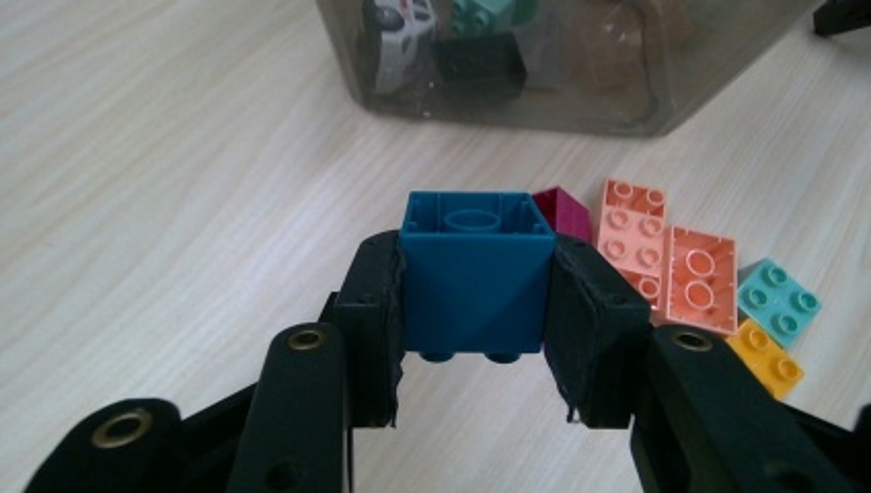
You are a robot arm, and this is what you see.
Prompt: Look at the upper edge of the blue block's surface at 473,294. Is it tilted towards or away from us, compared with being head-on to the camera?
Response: towards

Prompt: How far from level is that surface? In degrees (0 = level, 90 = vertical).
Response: 36°

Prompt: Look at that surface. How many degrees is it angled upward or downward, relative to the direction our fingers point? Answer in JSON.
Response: {"direction": "up", "degrees": 2}

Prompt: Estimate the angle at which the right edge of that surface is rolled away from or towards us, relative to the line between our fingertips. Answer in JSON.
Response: {"direction": "none", "degrees": 0}

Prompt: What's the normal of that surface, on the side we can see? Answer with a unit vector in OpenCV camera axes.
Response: [-0.01, 0.26, -0.96]

